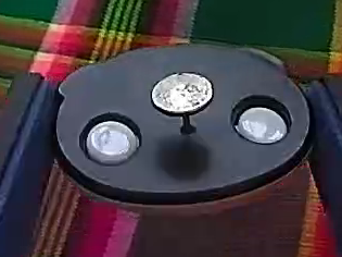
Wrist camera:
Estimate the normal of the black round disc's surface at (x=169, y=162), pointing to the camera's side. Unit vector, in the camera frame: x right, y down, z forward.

[-0.08, -0.60, -0.80]

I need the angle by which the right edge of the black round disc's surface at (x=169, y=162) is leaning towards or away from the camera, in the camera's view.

Towards by 6°.

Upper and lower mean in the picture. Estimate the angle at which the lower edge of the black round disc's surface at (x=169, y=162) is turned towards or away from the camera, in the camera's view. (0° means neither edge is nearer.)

Towards by 34°.

